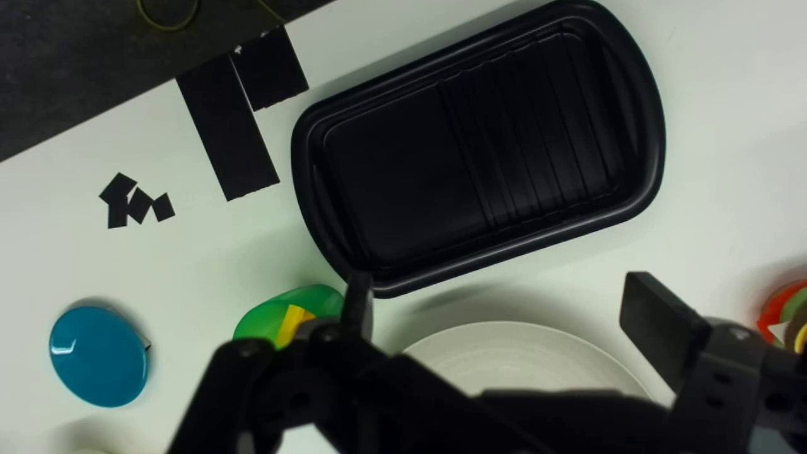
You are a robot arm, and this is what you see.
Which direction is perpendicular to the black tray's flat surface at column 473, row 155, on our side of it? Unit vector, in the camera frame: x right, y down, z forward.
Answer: (-0.16, 0.21, -0.97)
